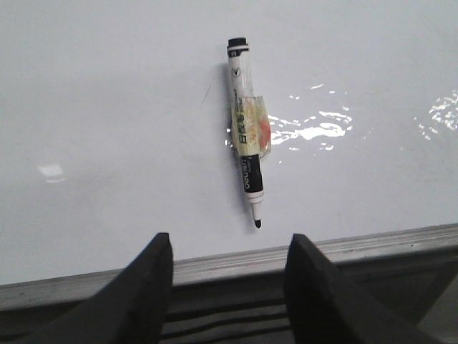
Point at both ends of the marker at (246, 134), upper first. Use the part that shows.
(234, 38) and (258, 227)
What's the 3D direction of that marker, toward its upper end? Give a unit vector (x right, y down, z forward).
(-0.14, -0.96, -0.24)
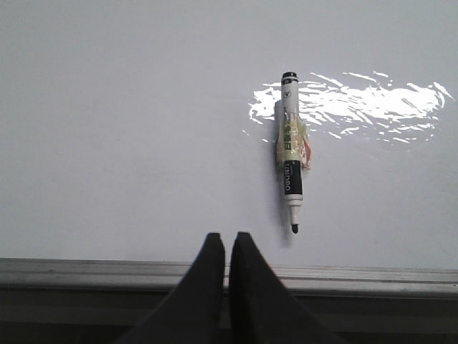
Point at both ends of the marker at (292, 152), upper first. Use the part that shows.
(289, 71) and (295, 233)
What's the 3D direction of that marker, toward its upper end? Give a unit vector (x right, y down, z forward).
(0.01, -0.98, 0.21)
